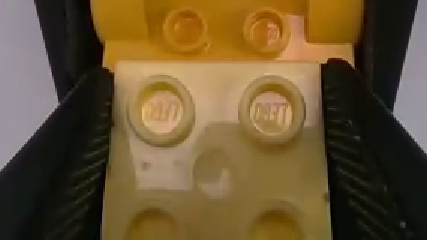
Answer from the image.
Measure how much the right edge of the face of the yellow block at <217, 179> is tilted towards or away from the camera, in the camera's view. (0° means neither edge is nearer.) towards by 5°
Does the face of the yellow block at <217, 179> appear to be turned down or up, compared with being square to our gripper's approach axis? up
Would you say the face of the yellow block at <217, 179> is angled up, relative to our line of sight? no
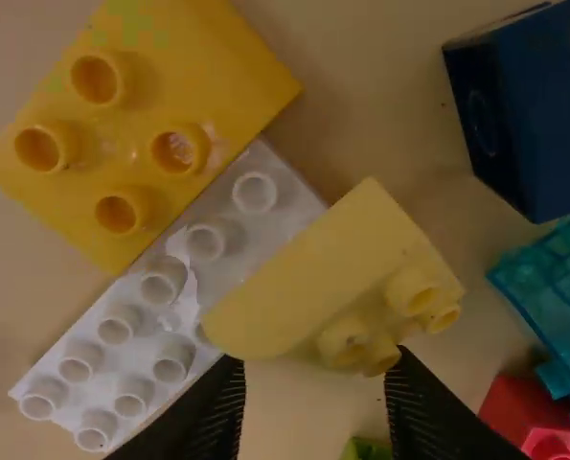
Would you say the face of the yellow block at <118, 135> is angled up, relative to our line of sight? no
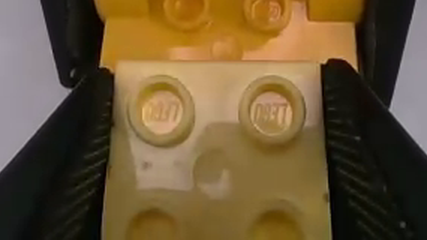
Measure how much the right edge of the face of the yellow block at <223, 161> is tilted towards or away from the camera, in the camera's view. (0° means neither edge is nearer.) towards by 3°
